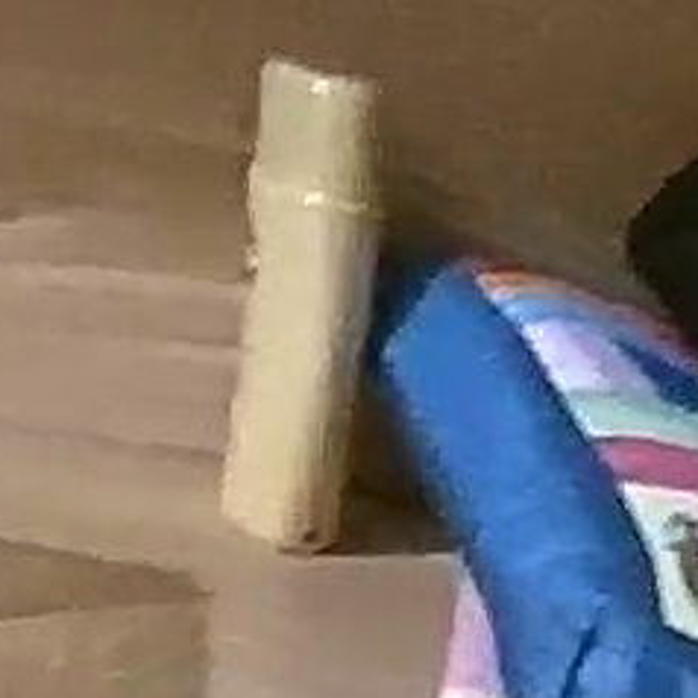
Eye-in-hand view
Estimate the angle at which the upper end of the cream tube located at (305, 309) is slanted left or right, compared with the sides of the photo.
right by 5 deg

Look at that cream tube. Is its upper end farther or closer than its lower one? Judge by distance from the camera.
closer

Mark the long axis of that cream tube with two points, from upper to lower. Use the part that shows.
(321, 65) and (276, 554)

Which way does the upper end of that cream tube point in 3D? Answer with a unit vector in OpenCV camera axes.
[0.17, -0.95, -0.26]

